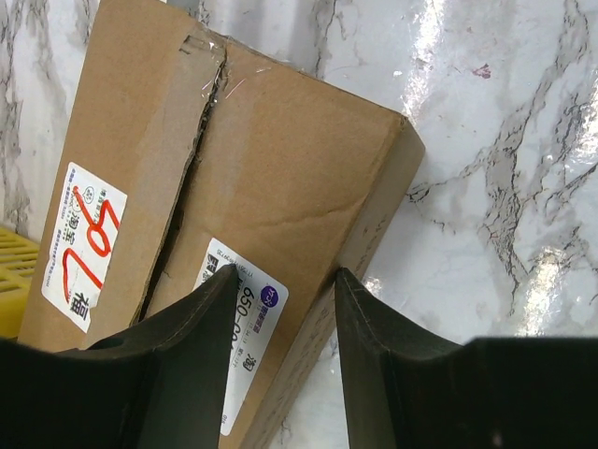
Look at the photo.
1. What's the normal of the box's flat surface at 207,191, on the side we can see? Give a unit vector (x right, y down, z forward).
(-0.35, 0.09, -0.93)
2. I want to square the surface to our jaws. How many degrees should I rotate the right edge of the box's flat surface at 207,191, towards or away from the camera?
Turn it away from the camera by 20 degrees.
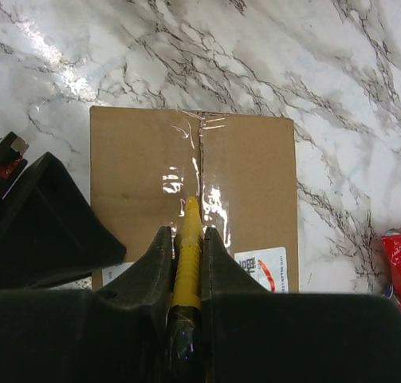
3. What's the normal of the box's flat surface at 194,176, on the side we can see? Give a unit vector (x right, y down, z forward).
(0.24, 0.00, -0.97)
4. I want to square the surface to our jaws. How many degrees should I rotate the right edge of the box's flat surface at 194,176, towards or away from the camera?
Turn it towards the camera by 15 degrees.
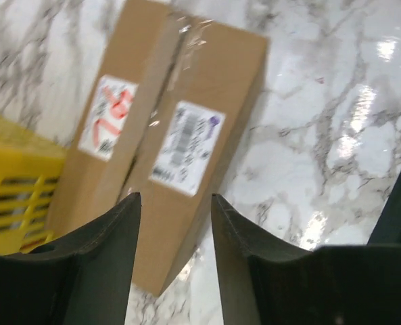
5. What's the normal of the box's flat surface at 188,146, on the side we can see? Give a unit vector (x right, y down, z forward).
(-0.21, -0.02, -0.98)
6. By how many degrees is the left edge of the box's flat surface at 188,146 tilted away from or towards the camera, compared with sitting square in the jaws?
Away by 15 degrees.
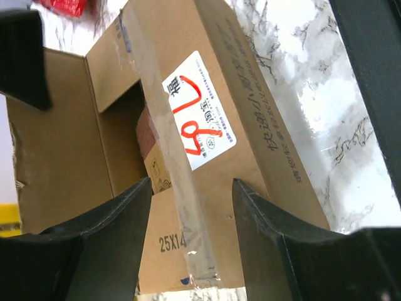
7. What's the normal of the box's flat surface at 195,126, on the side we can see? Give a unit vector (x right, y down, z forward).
(-0.62, -0.04, -0.79)
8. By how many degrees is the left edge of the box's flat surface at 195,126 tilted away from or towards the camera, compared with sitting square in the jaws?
Away by 38 degrees.
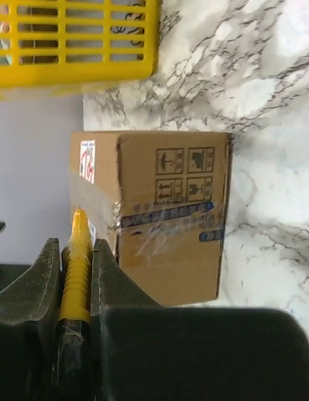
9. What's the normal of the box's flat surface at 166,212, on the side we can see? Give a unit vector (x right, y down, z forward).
(0.41, 0.23, -0.88)
